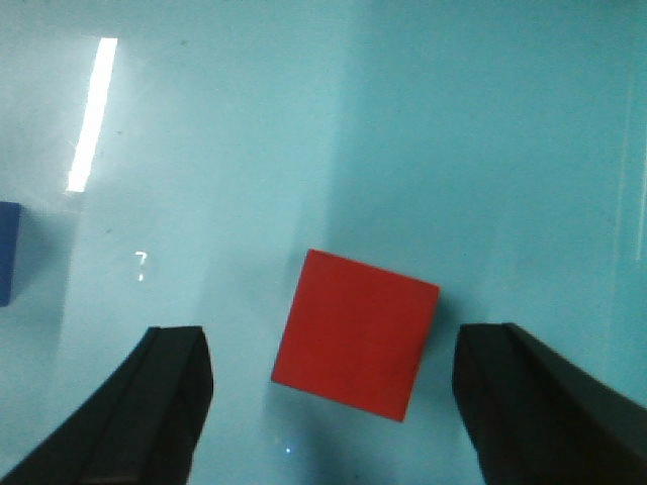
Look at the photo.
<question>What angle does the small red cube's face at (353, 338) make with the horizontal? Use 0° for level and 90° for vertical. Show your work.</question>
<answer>Normal (right, down, forward): x=-0.08, y=-0.04, z=-1.00
Up: x=-0.03, y=-0.06, z=-1.00
Result: 3 degrees</answer>
